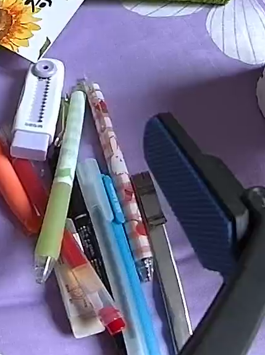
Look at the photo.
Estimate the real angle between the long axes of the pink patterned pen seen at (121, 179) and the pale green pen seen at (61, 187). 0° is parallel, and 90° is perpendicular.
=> 23 deg
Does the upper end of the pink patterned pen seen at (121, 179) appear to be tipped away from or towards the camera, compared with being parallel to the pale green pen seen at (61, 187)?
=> towards the camera
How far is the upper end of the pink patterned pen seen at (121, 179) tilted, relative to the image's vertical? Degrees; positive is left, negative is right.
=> 17
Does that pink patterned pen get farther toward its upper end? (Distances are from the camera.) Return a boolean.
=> true
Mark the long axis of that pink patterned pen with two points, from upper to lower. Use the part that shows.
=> (87, 77) and (150, 280)
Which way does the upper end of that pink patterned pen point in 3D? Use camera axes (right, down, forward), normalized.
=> (-0.31, -0.88, 0.36)
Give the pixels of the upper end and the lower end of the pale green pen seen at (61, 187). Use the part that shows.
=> (79, 89) and (39, 282)
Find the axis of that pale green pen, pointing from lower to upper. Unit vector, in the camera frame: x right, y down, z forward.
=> (0.01, -0.80, 0.60)
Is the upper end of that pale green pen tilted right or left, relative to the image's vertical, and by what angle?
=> right by 12 deg
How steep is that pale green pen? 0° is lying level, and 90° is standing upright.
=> 12 deg
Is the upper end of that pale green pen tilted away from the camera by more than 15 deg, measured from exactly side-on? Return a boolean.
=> true
